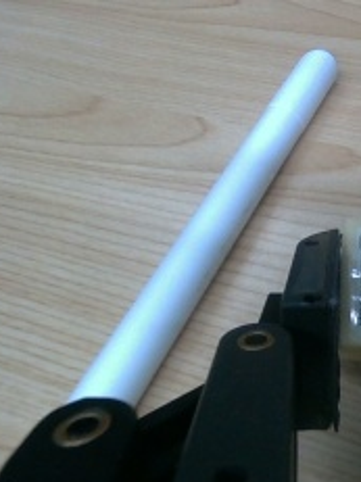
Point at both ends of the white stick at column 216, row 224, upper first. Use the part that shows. column 328, row 53 and column 95, row 412
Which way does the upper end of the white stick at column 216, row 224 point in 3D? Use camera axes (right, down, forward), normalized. (0.52, -0.81, 0.26)
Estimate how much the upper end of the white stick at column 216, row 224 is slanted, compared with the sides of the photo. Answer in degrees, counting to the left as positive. -33
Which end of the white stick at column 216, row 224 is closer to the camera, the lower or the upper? The lower end
